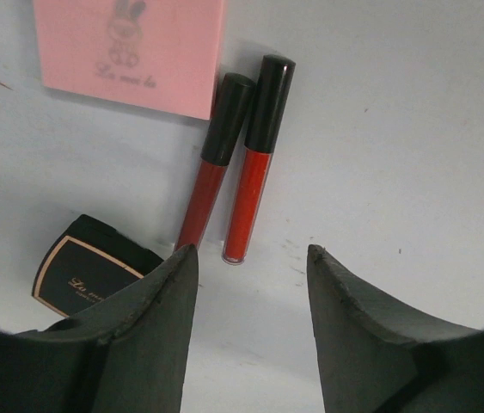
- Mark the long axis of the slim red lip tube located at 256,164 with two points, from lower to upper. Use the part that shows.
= 234,265 and 280,56
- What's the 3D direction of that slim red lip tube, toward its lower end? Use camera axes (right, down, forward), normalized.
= [-0.18, 0.83, 0.53]
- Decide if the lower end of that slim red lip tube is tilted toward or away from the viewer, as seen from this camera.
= away
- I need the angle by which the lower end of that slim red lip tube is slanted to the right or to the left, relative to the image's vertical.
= left by 13 degrees
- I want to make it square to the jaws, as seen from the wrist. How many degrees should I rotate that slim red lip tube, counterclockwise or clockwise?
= turn it CCW by 12 degrees
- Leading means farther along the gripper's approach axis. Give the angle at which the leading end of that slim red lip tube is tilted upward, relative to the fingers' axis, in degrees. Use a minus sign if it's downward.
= 72
